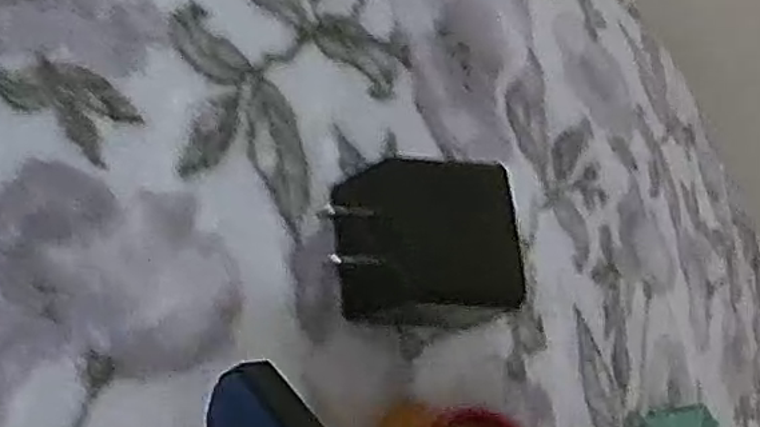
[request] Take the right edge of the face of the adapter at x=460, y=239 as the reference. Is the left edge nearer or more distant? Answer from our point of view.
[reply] Nearer
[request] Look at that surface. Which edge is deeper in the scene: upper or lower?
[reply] Upper
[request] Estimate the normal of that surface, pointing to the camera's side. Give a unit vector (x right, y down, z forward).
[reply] (0.65, -0.28, -0.71)
